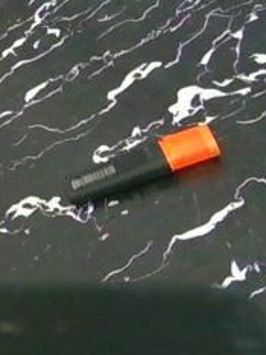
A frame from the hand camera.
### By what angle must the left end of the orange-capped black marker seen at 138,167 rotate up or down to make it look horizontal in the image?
turn it up by 22°

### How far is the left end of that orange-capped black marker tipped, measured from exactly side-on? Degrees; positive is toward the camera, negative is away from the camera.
1

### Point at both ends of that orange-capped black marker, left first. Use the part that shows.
66,196 and 214,137

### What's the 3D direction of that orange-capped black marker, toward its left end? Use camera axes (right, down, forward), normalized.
x=-0.91, y=0.40, z=0.00

